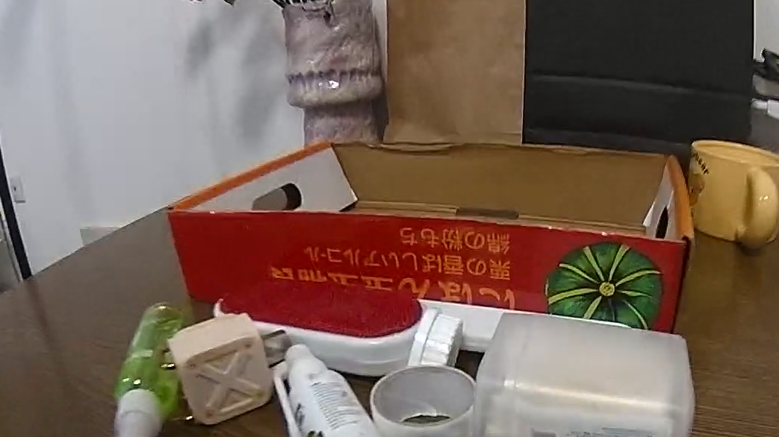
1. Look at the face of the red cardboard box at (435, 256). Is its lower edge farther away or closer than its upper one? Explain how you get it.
Normal (right, down, forward): x=-0.42, y=0.30, z=-0.85
Result: Farther away.
